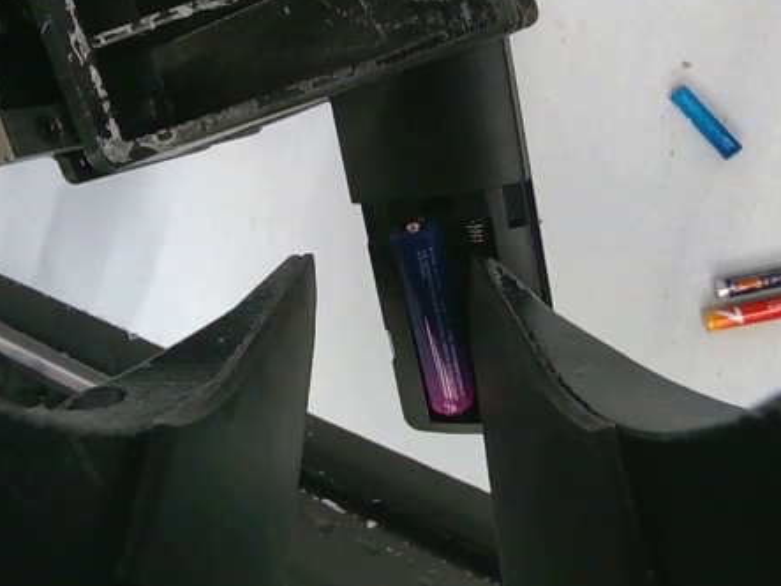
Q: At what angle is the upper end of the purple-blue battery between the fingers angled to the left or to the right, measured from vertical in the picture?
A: 12 deg to the left
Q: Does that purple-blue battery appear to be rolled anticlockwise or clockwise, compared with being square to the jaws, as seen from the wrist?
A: Anticlockwise
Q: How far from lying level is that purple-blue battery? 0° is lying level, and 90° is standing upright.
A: 18 deg
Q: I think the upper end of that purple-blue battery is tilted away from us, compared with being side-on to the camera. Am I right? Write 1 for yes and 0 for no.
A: 0
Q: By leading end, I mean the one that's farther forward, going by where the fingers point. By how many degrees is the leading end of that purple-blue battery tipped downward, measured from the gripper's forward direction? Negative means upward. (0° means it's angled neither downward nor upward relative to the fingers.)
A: -48
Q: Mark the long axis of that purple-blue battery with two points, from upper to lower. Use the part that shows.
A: (414,224) and (457,416)
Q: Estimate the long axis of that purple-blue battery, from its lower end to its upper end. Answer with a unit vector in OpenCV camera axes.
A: (-0.22, -0.93, -0.29)
